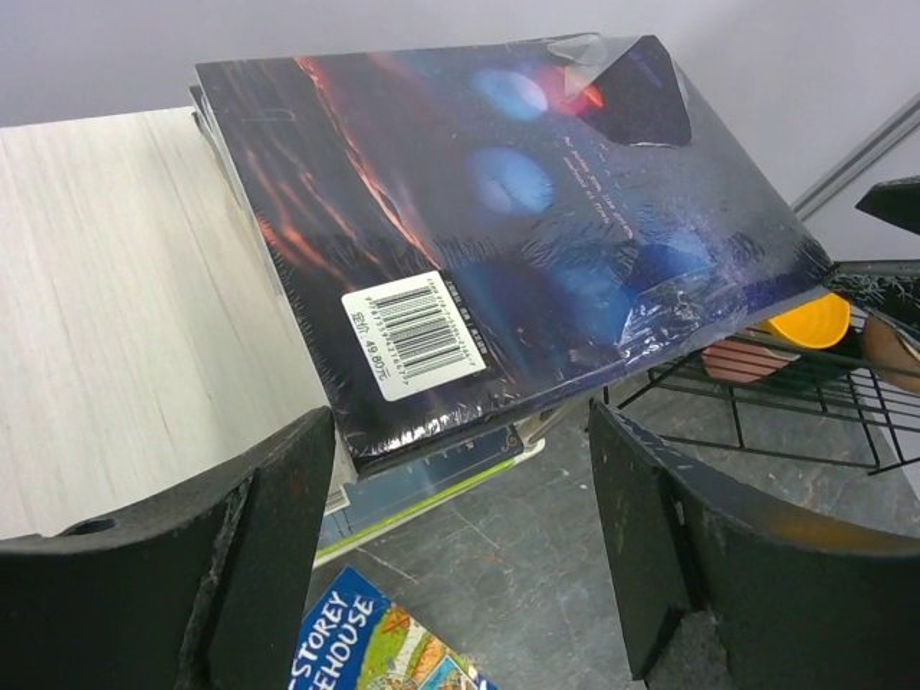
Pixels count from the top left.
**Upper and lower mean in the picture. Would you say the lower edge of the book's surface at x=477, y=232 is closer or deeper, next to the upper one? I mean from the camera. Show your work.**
Normal (right, down, forward): x=0.26, y=-0.47, z=-0.85
Result: Closer

